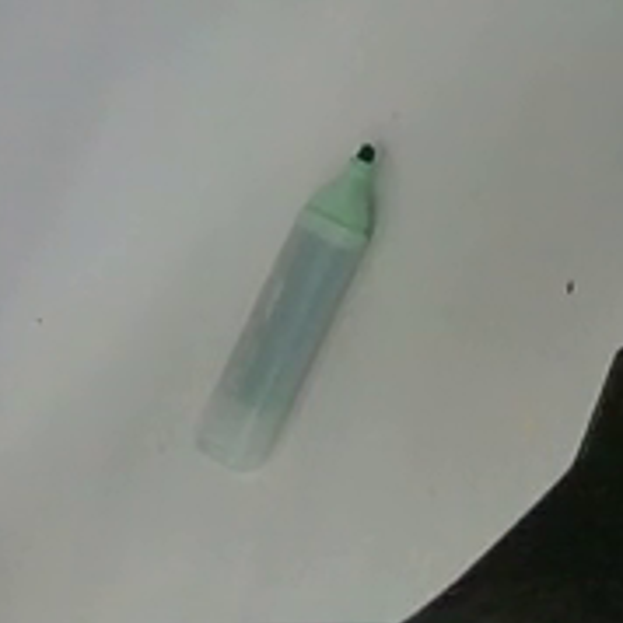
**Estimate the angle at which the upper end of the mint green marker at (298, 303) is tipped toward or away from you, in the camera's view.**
8 degrees toward.

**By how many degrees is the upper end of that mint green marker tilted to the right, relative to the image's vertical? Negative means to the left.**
26

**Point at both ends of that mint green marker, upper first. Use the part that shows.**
(374, 149) and (220, 463)

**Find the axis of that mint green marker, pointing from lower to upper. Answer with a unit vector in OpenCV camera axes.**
[0.42, -0.90, -0.14]

